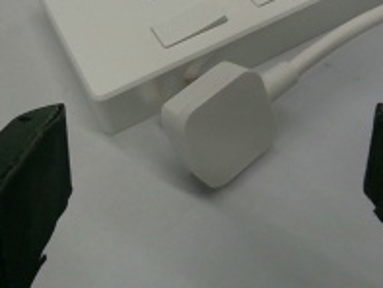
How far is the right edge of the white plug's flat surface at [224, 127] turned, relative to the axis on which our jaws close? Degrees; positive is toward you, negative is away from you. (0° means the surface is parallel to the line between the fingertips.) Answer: -31
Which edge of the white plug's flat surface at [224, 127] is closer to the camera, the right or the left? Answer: the left edge
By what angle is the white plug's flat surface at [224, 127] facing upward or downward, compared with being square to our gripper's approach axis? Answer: downward by 3 degrees
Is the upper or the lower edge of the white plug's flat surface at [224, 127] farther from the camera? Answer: the lower edge
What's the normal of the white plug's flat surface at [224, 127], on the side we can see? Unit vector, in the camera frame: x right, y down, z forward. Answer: x=0.54, y=0.39, z=-0.75
